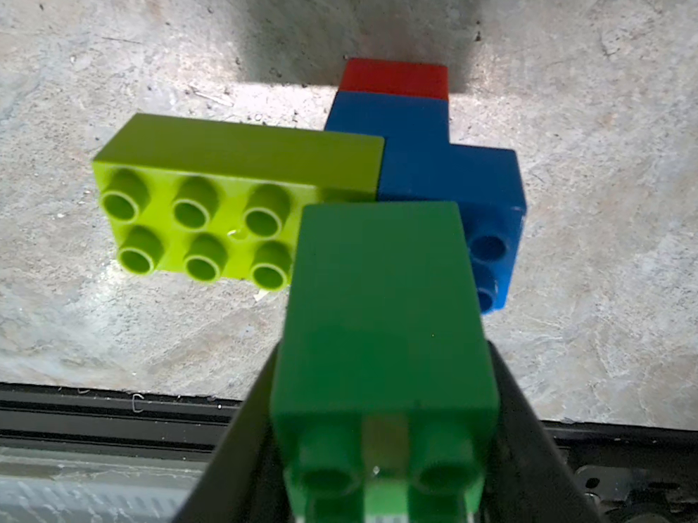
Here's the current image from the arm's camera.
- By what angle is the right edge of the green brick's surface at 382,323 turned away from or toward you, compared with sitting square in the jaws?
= away from me by 1°
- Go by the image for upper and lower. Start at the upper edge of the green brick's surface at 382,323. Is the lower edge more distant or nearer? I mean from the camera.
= nearer
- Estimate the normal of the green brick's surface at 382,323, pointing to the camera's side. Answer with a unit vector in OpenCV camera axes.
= x=-0.02, y=-0.64, z=-0.77
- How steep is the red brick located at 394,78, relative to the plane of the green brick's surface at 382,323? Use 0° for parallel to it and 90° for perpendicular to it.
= 1°
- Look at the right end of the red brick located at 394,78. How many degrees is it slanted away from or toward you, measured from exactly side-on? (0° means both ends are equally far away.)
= toward me by 1°
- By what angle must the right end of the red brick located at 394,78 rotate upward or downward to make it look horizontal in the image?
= turn it upward by 5°
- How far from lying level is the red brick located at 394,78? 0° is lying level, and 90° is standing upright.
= 3°
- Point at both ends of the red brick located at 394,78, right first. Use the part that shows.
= 450,83 and 339,73
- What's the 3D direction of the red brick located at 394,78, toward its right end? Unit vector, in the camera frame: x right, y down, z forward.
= x=0.99, y=0.10, z=-0.08
